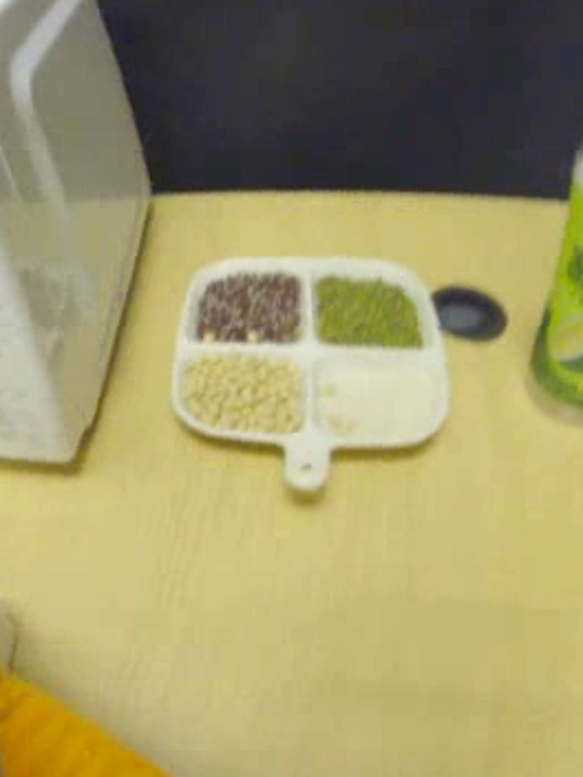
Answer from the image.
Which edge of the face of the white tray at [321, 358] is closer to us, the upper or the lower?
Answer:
lower
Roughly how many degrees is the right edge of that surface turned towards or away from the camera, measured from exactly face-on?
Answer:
5 degrees away
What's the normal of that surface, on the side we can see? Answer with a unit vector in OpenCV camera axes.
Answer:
x=0.04, y=-0.68, z=-0.74
